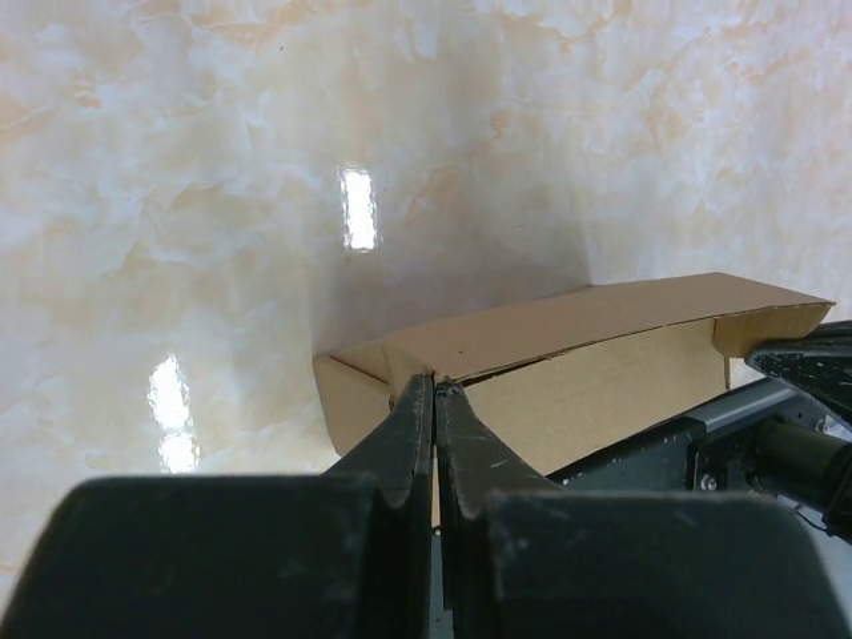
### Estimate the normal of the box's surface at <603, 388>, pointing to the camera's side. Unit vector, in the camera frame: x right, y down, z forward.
[0.43, 0.10, -0.90]

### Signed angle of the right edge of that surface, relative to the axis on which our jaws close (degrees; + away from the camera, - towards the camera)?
27

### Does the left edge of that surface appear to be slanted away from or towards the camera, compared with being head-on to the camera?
towards

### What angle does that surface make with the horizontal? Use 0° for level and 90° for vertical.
6°

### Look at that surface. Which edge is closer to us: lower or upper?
upper

